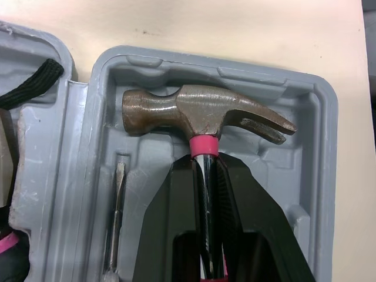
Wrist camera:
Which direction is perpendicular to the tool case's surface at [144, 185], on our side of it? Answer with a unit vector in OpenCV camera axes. x=0.07, y=-0.09, z=-0.99
